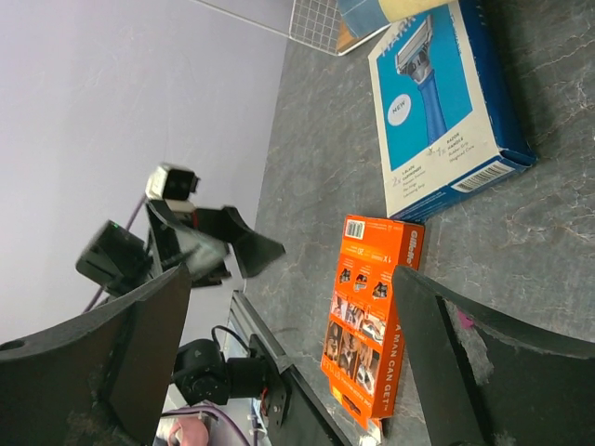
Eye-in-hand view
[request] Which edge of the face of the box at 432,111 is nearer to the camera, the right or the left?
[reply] The right edge.
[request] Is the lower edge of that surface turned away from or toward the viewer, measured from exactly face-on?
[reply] Toward the viewer.
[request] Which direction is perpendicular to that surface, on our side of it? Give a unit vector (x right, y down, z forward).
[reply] (-0.91, -0.15, -0.38)
